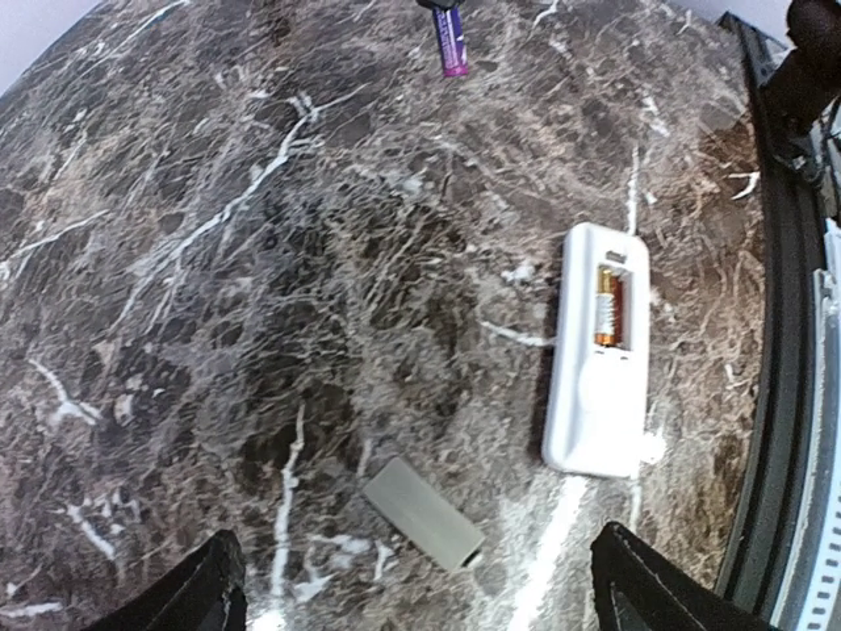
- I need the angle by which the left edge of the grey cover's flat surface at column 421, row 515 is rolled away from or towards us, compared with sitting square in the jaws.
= Away by 3 degrees.
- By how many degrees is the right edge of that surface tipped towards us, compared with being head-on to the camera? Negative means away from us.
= 2
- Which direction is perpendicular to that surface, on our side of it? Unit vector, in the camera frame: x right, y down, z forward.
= [-0.05, -0.41, -0.91]
